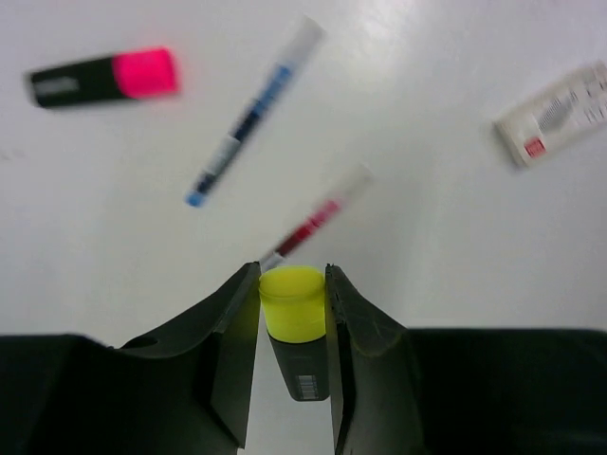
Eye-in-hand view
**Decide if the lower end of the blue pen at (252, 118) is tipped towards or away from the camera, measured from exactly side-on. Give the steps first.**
Ends: lower (190, 205); upper (318, 25)
Axis, upper to lower (right, down, forward): x=-0.62, y=0.73, z=0.29
Result: Away.

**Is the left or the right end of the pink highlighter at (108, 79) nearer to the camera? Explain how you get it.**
Ends: right (176, 68); left (31, 91)
Axis, left to right (right, down, forward): x=0.98, y=-0.06, z=-0.20
Result: Right.

